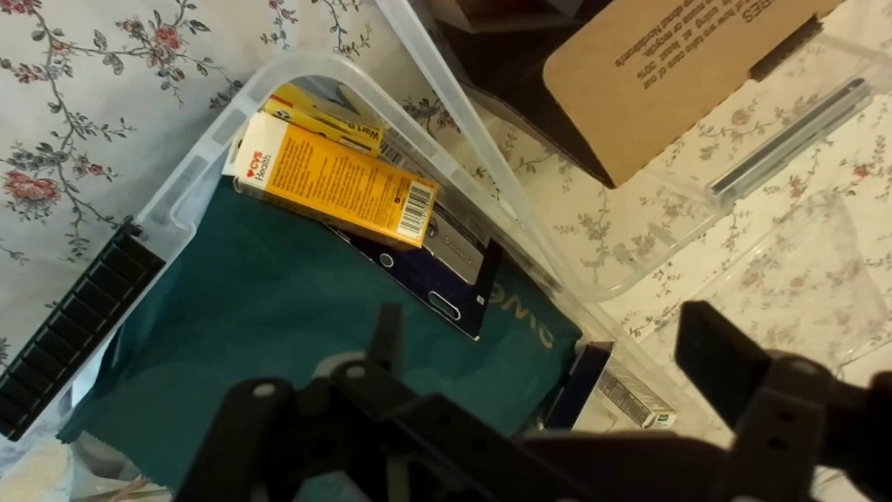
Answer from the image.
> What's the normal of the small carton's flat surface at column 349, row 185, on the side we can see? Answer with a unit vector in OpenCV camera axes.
[0.38, -0.06, -0.92]
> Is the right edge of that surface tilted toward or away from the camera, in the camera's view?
Away from the camera.
